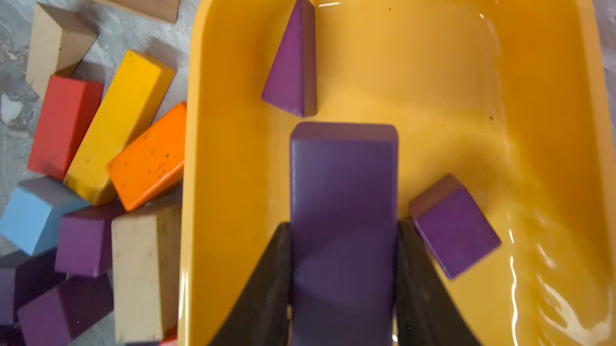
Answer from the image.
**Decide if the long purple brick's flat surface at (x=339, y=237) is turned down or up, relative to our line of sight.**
Down

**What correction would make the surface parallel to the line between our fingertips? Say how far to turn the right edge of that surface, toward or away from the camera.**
Turn it 3° away from the camera

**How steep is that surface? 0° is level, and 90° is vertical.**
10°

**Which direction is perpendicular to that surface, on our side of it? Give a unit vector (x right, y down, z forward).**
[-0.15, 0.33, -0.93]

